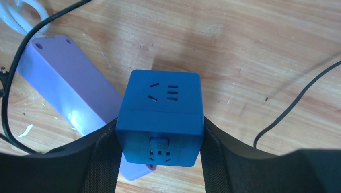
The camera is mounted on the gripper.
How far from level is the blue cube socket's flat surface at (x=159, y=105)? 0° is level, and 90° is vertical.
62 degrees
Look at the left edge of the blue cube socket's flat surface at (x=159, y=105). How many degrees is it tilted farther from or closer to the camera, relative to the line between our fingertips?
Closer to the camera by 2 degrees
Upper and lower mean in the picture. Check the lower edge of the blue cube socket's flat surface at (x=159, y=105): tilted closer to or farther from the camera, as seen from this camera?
Closer to the camera
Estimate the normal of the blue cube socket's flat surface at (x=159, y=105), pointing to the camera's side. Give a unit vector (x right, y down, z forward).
[0.05, -0.63, -0.77]
